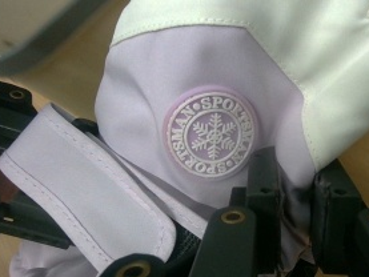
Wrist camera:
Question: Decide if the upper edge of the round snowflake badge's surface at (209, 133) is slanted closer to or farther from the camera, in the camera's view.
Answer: Closer

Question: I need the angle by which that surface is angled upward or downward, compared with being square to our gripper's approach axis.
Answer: 1° down

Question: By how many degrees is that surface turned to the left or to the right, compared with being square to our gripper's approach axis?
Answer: 12° right

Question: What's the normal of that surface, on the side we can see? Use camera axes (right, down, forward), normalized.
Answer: (-0.04, 0.26, -0.97)

